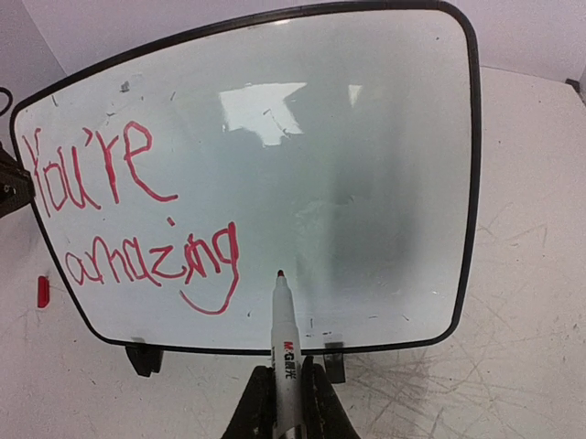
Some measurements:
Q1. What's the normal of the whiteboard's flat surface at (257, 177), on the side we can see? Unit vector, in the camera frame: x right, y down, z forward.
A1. (-0.09, 0.42, -0.90)

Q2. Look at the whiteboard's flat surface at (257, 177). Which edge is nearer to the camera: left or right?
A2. Right

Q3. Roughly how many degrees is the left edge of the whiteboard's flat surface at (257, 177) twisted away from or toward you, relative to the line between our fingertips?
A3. Away by 6 deg

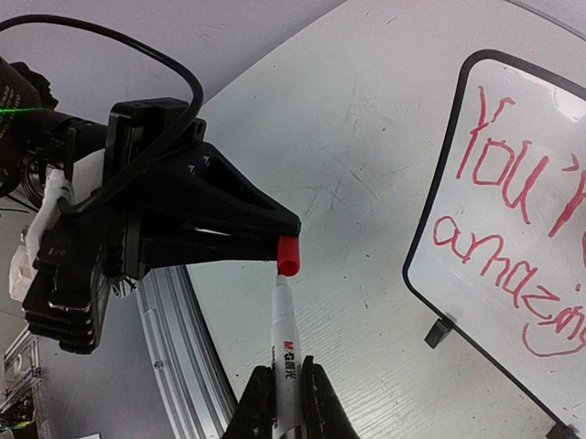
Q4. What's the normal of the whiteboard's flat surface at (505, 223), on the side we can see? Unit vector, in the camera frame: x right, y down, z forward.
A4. (-0.81, 0.39, -0.44)

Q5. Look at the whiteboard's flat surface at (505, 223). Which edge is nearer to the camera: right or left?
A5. Right

